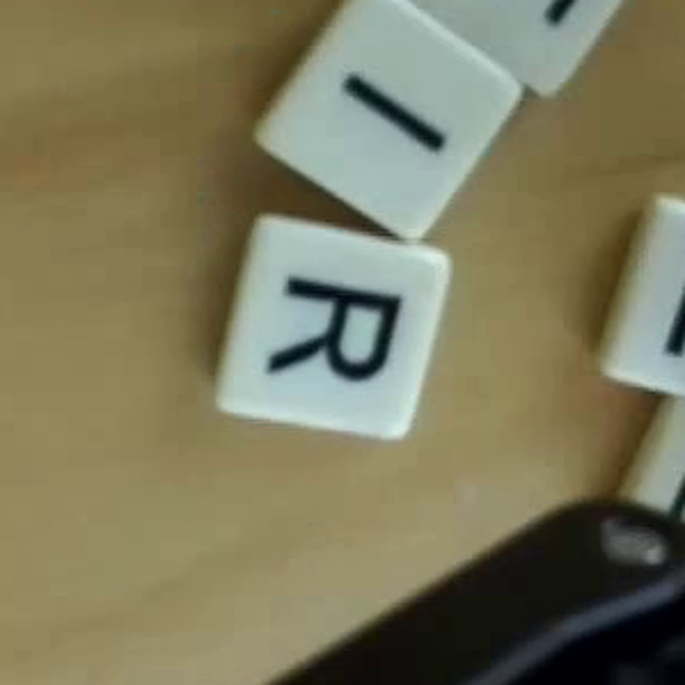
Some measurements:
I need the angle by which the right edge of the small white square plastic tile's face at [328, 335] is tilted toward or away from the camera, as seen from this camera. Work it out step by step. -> Normal (right, down, forward): [0.14, 0.28, -0.95]
Result: 8 degrees away from the camera
